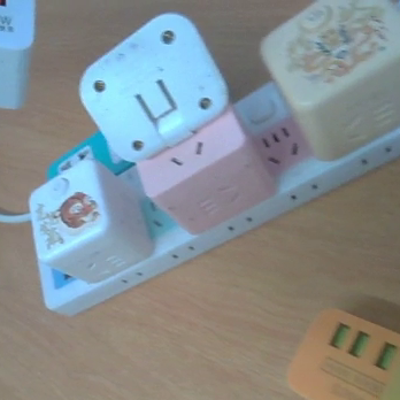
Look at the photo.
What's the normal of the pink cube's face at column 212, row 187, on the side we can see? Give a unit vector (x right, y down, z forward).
(0.31, 0.77, -0.55)
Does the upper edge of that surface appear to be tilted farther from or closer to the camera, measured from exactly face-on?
closer to the camera
